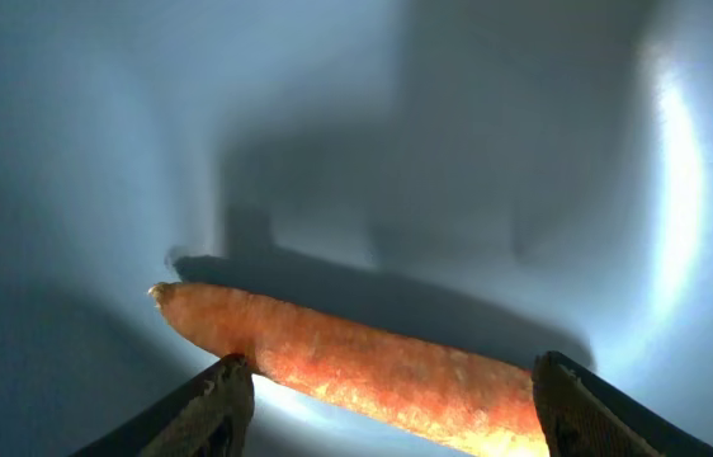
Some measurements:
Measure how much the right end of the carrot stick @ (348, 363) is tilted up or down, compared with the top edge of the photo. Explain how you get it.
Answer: Ends: right (551, 431); left (147, 295)
Result: Down by 19 degrees.
